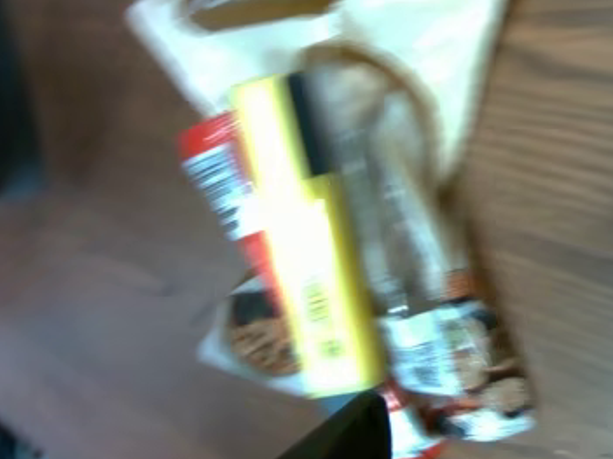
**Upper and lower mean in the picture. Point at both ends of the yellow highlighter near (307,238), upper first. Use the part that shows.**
(265,77) and (349,394)

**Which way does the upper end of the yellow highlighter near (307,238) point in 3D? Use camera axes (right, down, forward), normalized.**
(-0.24, -0.96, -0.14)

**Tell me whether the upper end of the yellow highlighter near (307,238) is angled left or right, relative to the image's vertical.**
Left

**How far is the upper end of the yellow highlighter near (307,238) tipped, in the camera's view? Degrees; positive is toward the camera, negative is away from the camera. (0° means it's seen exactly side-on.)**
9

